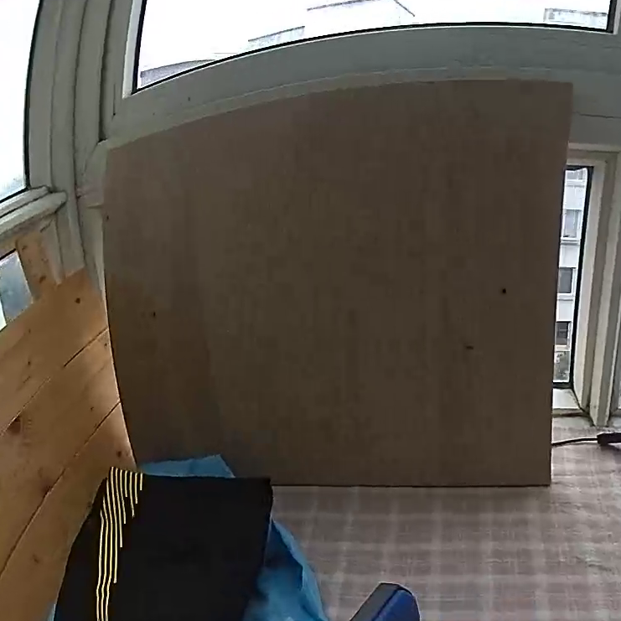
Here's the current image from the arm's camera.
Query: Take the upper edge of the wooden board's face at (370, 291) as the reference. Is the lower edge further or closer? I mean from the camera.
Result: Further
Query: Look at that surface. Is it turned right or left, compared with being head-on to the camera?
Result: Left
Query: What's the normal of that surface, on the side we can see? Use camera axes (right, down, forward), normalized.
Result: (-0.38, 0.18, -0.91)
